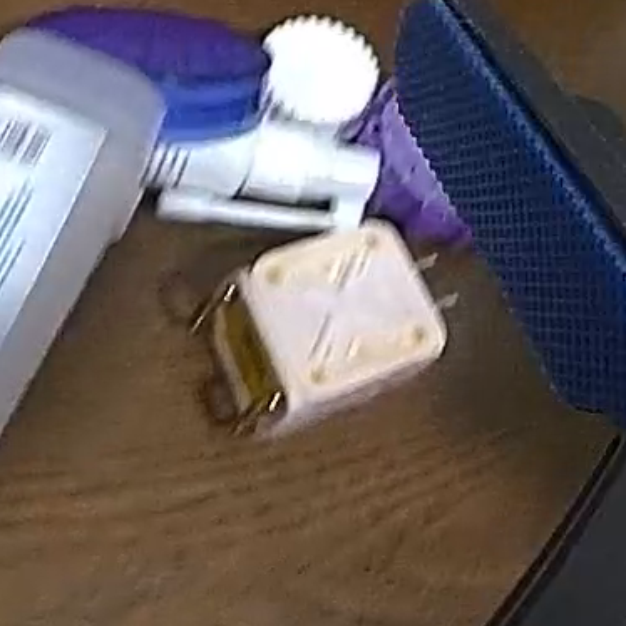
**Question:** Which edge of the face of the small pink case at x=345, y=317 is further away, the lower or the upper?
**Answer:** Upper.

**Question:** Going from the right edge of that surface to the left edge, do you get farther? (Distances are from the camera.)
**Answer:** Nope.

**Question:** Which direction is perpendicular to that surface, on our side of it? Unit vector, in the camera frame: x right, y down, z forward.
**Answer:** x=0.34, y=-0.37, z=-0.86

